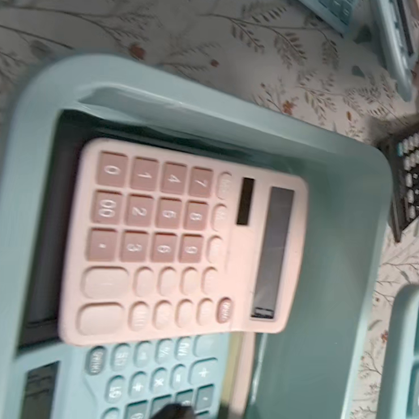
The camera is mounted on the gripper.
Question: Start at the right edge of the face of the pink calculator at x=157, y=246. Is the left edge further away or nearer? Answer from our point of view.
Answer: nearer

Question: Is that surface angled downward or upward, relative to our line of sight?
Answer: downward

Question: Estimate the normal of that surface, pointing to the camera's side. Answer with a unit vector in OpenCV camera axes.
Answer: x=0.30, y=0.17, z=-0.94

